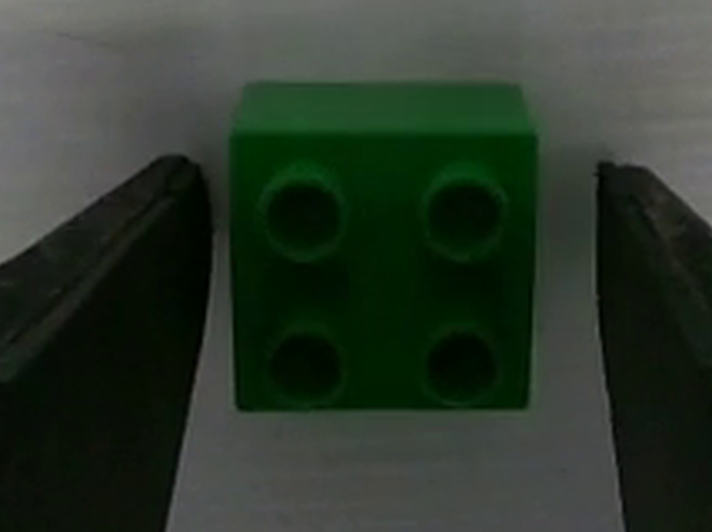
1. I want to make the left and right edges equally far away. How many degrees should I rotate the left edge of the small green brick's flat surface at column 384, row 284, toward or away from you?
turn it away from me by 2°
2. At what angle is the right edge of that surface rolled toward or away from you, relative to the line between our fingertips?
away by 5°
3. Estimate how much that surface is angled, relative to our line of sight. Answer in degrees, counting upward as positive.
-28
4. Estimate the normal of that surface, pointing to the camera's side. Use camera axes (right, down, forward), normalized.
[0.02, 0.45, -0.89]
